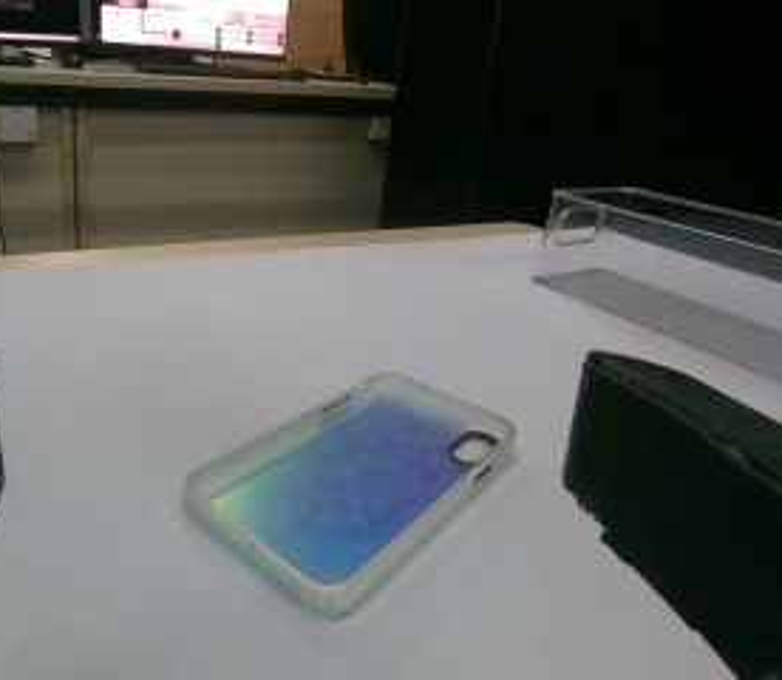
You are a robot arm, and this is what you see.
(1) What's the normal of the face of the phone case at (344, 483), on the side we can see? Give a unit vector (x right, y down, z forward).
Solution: [0.20, -0.88, -0.43]
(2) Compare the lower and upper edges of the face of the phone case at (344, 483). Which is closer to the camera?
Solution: Lower.
